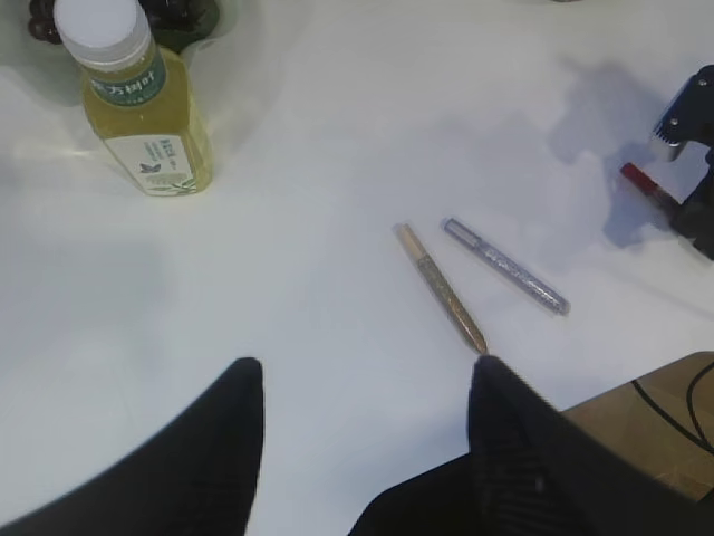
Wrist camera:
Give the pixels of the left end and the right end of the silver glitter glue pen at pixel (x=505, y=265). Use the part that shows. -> (x=445, y=221) and (x=569, y=312)
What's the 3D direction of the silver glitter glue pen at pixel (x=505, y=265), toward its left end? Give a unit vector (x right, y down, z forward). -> (-0.80, -0.60, 0.01)
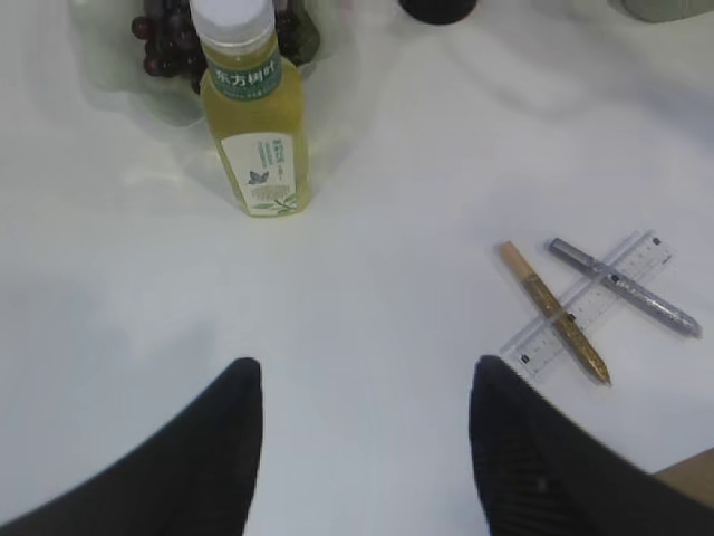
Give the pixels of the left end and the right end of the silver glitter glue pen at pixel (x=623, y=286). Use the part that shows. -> (x=551, y=242) and (x=702, y=335)
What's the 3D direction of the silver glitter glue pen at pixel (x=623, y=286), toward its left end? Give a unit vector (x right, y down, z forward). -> (-0.82, -0.55, 0.16)
